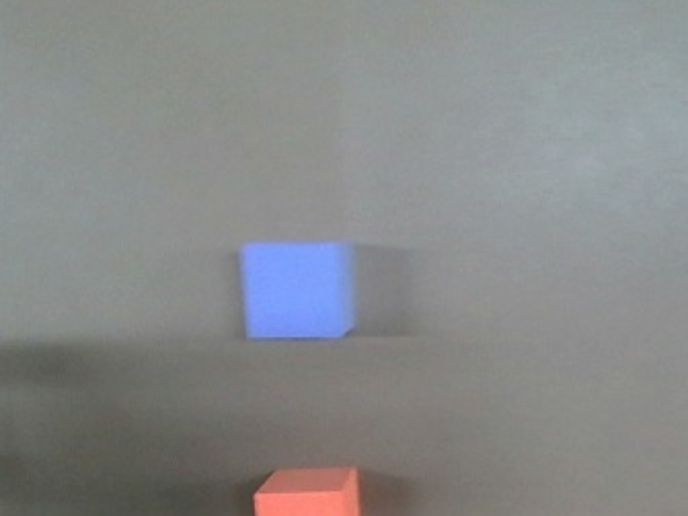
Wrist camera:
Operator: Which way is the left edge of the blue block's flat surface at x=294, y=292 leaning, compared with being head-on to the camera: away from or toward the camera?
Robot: away
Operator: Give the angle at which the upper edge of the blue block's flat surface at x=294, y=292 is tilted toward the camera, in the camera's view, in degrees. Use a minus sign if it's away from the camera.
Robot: 6
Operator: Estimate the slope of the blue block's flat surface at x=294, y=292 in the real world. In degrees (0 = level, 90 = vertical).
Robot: 1°
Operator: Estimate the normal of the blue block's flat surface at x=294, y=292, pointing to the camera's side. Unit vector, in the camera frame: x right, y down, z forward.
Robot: (-0.19, 0.05, -0.98)
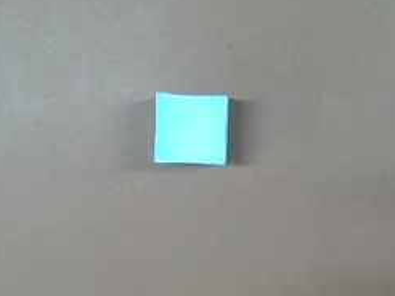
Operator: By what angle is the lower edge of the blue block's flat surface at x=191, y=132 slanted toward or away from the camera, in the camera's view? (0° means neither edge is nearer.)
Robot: toward by 2°
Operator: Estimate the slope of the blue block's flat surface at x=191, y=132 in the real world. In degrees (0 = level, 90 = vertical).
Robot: 3°
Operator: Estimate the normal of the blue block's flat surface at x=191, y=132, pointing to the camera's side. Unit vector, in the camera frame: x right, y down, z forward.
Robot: (-0.04, 0.00, -1.00)
